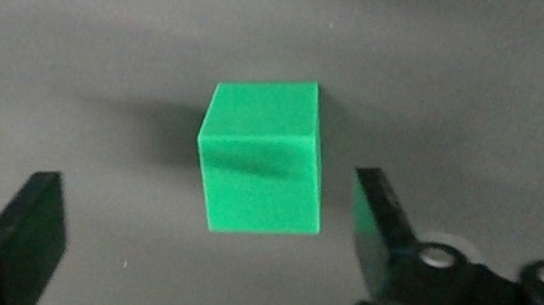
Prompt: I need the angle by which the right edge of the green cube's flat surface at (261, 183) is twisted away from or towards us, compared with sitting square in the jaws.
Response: 7 degrees towards us

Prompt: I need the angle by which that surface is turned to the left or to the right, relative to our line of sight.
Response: 7 degrees to the left

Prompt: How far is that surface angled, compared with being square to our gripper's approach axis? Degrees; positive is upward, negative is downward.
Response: -13

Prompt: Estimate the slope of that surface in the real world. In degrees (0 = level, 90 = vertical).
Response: 1 degree

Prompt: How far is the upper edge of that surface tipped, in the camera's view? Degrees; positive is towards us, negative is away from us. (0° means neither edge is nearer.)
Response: 36

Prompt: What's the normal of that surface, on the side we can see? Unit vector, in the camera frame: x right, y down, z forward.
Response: (-0.08, 0.54, -0.84)

